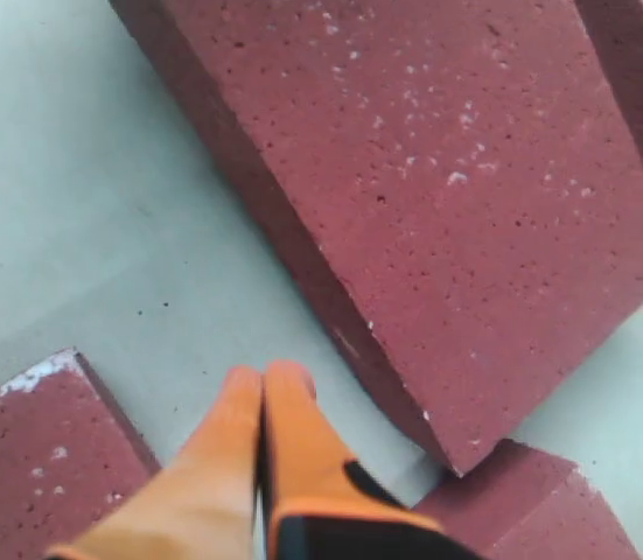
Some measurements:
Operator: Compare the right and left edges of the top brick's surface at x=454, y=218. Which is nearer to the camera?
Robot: The left edge
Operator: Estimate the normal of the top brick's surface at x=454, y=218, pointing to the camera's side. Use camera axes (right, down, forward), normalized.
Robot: x=0.36, y=0.00, z=-0.93
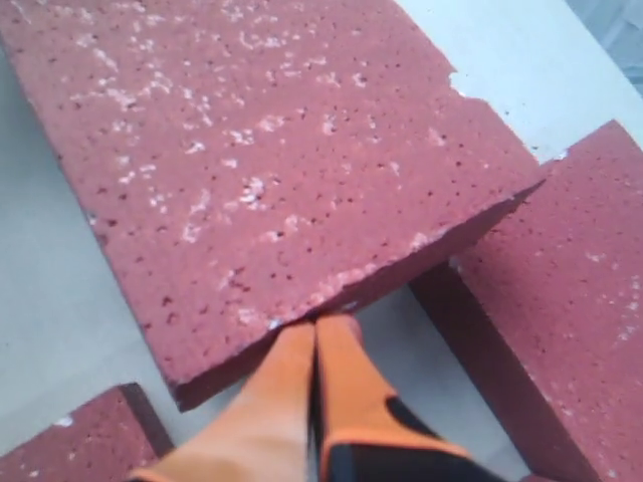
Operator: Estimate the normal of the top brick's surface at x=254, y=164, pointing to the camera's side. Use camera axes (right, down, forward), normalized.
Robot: x=0.14, y=-0.37, z=-0.92
